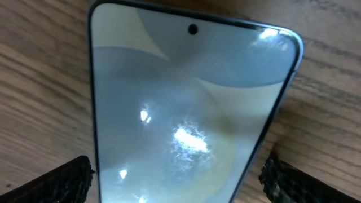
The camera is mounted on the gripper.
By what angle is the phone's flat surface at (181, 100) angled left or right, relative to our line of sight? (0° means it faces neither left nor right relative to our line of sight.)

Left by 7 deg.

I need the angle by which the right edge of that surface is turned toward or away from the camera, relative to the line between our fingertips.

Toward by 6 deg.

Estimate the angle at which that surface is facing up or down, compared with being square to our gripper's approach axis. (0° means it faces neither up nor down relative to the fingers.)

Up by 1 deg.

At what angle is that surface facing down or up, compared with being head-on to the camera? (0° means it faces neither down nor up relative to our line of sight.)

Down by 25 deg.

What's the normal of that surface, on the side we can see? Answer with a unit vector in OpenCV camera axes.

[-0.12, 0.42, -0.90]

